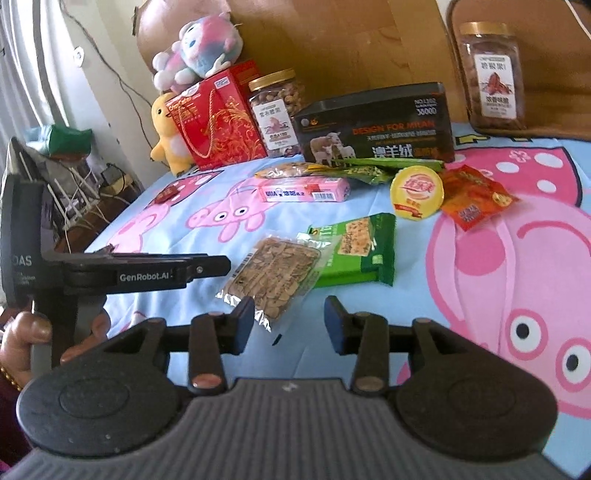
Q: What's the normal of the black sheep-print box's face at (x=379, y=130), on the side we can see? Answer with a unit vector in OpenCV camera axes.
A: [-0.43, 0.60, -0.67]
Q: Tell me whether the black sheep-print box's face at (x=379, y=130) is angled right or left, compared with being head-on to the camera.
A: Left
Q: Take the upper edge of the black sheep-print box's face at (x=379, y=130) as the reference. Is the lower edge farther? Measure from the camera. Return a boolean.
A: True
